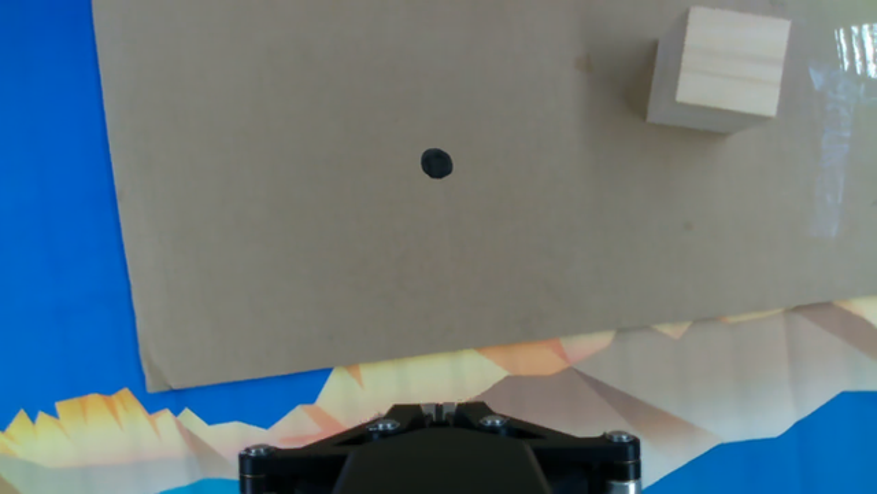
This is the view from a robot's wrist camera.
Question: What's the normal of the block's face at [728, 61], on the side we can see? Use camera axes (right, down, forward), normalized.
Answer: x=-0.02, y=0.00, z=-1.00

